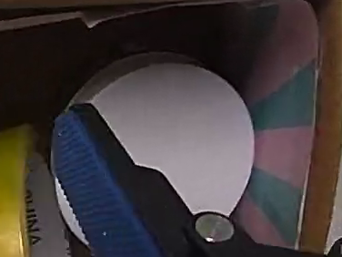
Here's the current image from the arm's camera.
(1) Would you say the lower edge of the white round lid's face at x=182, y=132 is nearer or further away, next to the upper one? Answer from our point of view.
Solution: Further away.
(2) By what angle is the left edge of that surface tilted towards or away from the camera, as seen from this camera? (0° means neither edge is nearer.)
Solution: 18 deg towards.
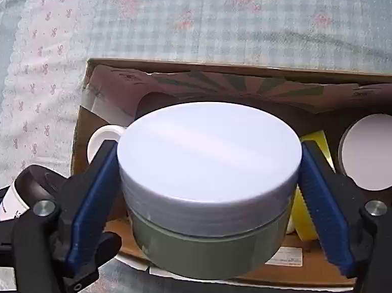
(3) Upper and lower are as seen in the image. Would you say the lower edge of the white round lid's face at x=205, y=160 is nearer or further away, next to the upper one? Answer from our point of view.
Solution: Nearer.
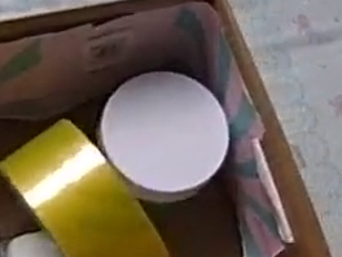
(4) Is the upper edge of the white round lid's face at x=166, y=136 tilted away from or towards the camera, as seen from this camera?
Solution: Away.
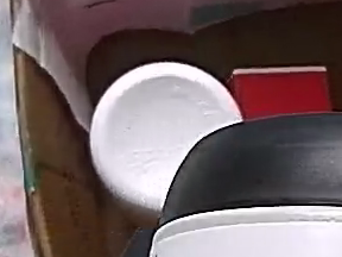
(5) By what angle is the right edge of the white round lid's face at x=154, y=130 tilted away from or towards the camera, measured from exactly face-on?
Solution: 2 deg towards.
